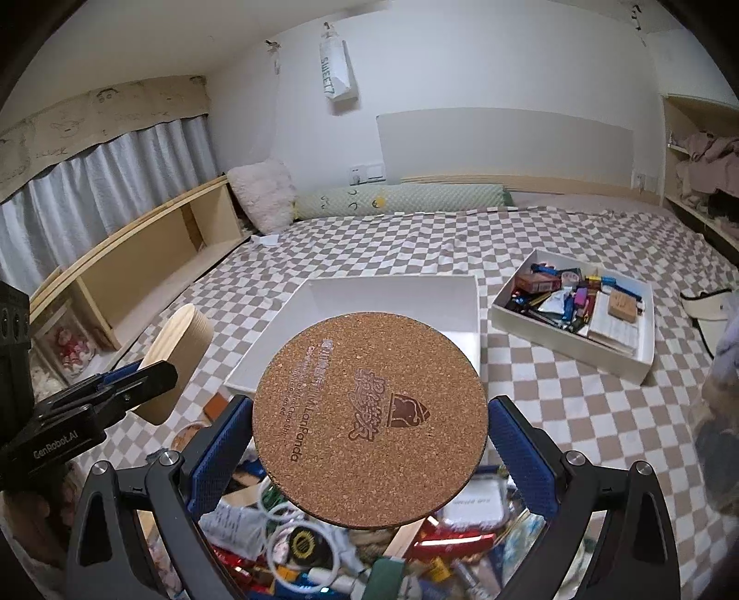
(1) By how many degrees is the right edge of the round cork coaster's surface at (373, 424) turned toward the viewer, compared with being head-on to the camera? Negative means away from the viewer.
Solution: -1
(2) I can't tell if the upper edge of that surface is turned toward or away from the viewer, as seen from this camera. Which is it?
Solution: away from the viewer
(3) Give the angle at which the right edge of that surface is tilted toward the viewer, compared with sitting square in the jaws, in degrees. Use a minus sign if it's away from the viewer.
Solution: 0
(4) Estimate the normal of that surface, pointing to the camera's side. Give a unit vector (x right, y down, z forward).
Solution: x=0.00, y=-0.69, z=-0.72
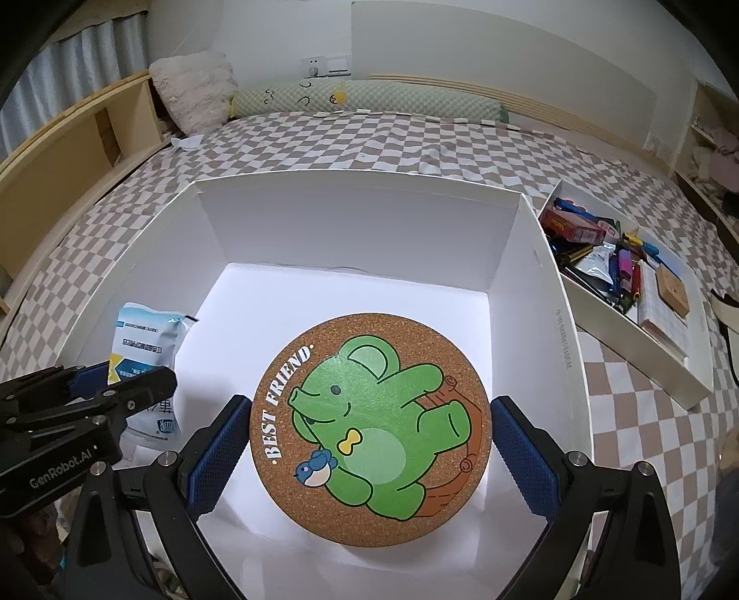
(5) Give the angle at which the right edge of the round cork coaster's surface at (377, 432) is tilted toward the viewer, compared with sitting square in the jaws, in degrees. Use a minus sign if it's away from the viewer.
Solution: 1
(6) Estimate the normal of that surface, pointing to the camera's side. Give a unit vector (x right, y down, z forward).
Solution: x=-0.02, y=-0.50, z=-0.86
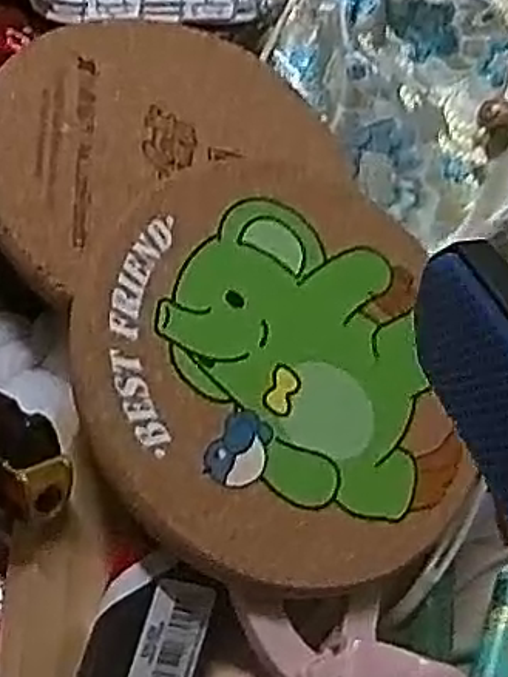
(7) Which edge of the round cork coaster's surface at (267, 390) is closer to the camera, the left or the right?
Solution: the left edge
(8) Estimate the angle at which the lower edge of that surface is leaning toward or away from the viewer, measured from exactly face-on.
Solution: 22° toward the viewer
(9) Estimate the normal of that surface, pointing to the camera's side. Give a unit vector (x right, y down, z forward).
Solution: x=0.46, y=-0.38, z=-0.80
